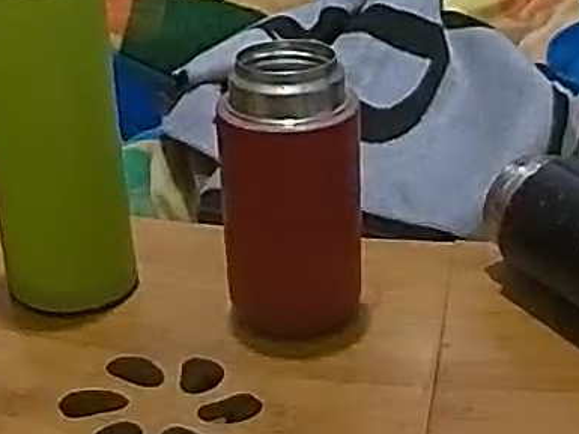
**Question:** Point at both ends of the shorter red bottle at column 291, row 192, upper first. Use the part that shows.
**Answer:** column 287, row 38 and column 296, row 345

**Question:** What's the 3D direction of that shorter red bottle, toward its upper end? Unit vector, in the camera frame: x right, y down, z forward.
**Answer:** [-0.03, -0.89, -0.45]

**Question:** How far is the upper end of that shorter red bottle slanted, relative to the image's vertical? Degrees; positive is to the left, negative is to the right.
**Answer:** 2

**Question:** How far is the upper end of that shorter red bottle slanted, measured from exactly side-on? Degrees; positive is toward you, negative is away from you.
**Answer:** 26

